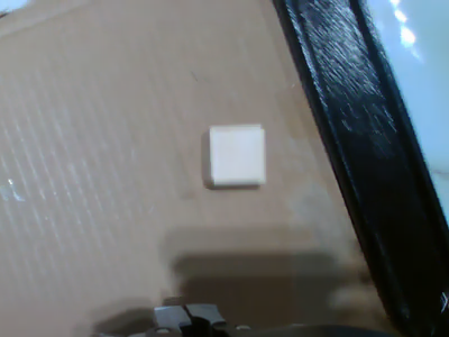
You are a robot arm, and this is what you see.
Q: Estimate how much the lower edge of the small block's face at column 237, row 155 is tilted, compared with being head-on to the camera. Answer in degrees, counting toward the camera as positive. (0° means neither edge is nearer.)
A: 6
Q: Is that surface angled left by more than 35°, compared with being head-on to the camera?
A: No.
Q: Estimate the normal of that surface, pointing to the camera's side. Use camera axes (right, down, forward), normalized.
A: [0.24, -0.08, -0.97]
